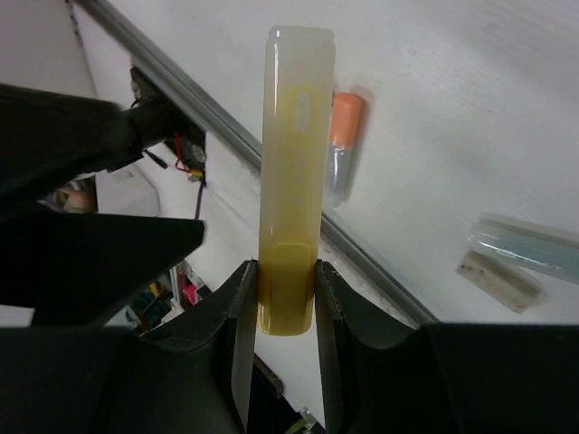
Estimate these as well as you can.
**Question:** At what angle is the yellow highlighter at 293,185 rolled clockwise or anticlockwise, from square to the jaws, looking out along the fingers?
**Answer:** 4 degrees clockwise

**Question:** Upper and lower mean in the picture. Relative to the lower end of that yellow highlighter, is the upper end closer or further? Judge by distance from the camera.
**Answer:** Closer

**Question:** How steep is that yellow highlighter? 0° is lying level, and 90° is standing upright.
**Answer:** 19 degrees

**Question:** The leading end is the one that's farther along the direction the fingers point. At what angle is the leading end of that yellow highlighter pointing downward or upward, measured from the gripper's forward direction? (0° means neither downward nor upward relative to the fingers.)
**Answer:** 59 degrees up

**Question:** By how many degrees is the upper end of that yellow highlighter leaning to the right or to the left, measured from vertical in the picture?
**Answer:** 3 degrees right

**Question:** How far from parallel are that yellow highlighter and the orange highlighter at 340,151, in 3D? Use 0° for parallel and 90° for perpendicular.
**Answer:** 29 degrees

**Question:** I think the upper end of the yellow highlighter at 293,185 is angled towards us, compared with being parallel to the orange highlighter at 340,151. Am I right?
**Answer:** No

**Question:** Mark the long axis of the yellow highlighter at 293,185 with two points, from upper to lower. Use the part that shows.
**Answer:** 301,26 and 285,335

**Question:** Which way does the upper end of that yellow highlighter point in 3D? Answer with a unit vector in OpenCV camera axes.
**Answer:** x=0.05, y=-0.95, z=-0.31

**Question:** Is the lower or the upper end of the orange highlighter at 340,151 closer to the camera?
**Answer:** Upper

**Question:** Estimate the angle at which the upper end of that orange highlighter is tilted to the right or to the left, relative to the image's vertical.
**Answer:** 8 degrees right

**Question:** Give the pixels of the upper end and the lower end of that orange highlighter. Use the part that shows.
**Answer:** 348,92 and 332,206

